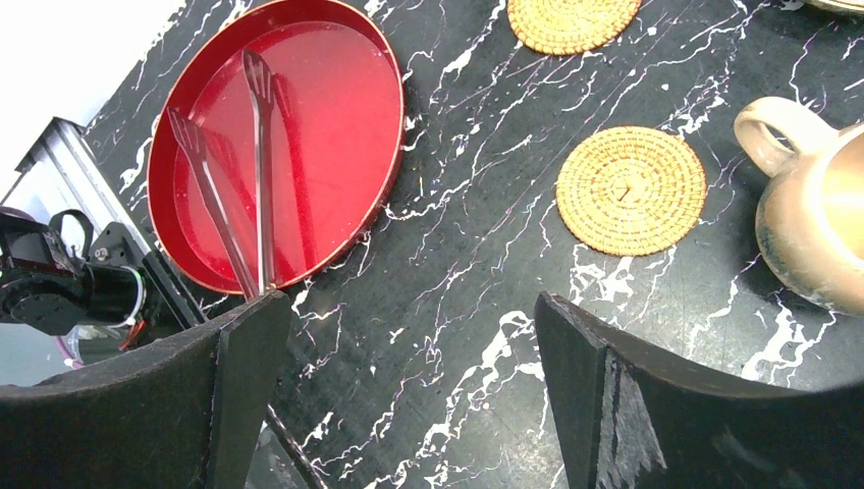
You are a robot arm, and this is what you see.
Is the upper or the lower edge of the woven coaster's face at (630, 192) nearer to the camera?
the lower edge
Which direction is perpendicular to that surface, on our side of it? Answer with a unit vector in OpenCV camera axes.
[-0.34, -0.20, -0.92]
